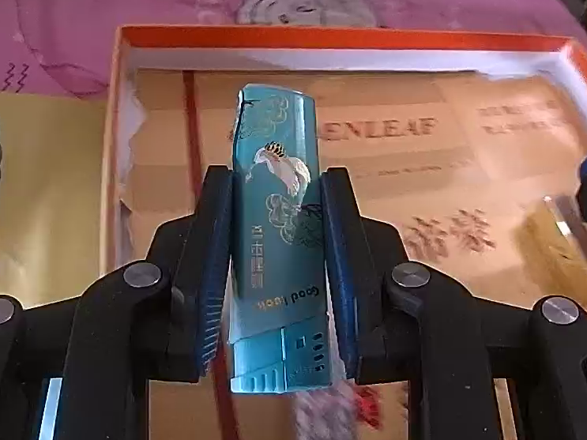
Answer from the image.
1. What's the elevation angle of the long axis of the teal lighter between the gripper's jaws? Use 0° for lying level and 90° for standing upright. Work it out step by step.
Ends: upper (x=277, y=84); lower (x=276, y=393)
Axis, lower to upper (right, down, forward): (-0.01, -0.95, 0.32)
Up: (0.19, -0.48, -0.86)
Result: 10°
